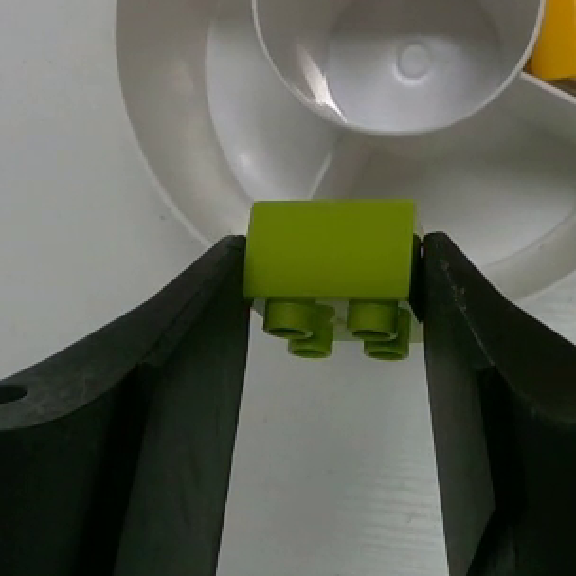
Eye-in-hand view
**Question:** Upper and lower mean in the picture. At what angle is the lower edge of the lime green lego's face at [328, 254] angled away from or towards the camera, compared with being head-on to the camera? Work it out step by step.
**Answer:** Normal (right, down, forward): (-0.19, -0.26, -0.95)
Result: 17 degrees towards

